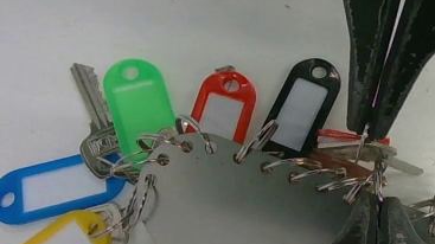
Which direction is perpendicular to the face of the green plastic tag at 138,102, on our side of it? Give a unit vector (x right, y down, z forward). (-0.17, -0.36, -0.92)
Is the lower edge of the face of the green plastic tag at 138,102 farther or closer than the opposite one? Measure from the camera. closer
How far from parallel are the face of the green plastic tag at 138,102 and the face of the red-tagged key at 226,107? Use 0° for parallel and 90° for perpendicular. 7°
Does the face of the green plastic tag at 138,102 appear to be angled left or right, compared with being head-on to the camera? left
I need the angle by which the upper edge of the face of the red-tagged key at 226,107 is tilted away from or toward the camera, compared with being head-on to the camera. away by 19°
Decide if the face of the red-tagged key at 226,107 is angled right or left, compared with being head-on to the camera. left
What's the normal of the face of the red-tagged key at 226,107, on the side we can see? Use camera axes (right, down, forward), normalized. (-0.27, -0.29, -0.92)
